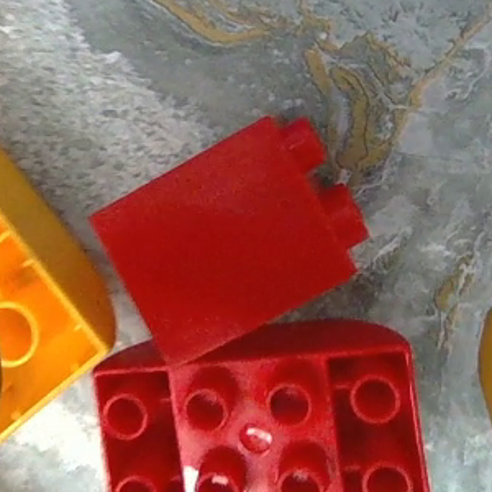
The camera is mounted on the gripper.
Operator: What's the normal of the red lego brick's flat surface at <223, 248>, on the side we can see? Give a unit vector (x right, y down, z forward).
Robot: (-0.11, 0.21, -0.97)
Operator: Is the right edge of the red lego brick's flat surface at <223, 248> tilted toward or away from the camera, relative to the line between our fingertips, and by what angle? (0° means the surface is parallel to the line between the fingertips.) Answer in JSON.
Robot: {"direction": "toward", "degrees": 7}
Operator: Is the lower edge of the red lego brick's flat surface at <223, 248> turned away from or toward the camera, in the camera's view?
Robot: away
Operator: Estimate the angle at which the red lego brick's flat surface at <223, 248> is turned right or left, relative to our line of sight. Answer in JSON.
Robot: {"direction": "left", "degrees": 8}
